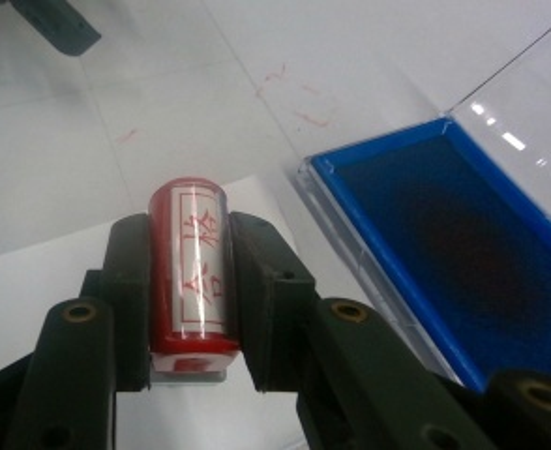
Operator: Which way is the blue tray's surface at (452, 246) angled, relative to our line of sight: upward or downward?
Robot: upward
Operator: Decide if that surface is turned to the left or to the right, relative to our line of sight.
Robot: to the right
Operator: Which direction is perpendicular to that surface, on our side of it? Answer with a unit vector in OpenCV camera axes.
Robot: (0.29, -0.49, -0.82)
